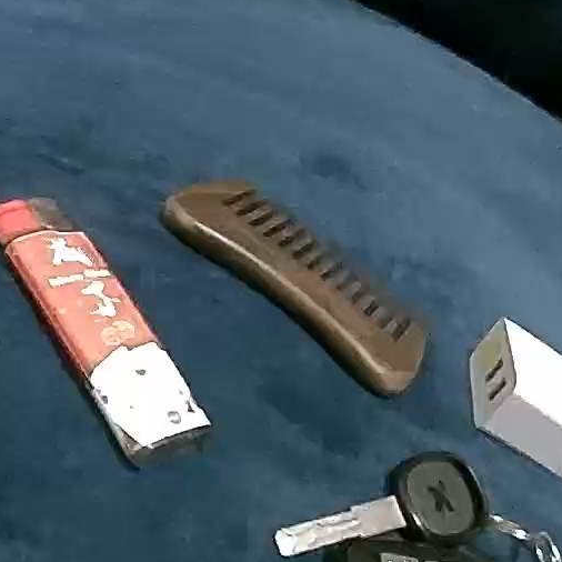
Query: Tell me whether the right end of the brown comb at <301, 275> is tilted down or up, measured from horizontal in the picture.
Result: Down
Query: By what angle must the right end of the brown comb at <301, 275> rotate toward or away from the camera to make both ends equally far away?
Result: Turn it 10° away from the camera
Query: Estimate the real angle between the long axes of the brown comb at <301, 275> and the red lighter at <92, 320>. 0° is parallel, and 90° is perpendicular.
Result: 18°
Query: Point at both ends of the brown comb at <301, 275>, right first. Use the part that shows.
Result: <414, 379> and <179, 182>
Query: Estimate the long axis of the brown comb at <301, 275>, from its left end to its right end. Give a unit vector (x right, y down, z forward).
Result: [0.75, 0.63, -0.19]
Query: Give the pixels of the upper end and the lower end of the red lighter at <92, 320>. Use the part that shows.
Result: <7, 197> and <171, 449>
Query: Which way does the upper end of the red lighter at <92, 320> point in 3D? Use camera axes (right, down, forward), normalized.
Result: [-0.53, -0.75, 0.39]
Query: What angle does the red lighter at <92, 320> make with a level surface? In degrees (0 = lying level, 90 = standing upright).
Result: 4°
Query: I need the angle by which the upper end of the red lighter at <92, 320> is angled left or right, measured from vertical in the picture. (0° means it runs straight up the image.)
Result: 33° left
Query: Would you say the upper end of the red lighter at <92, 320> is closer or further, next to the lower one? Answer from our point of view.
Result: Further
